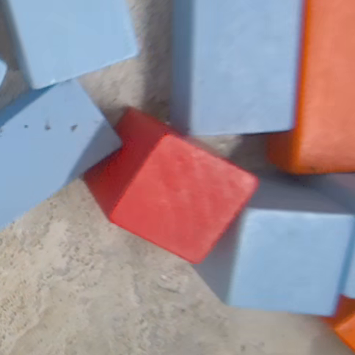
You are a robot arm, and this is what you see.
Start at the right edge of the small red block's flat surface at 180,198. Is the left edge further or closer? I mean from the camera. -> Closer
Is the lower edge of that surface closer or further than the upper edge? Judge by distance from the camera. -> Further
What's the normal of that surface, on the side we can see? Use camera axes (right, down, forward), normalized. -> [0.39, 0.37, -0.84]
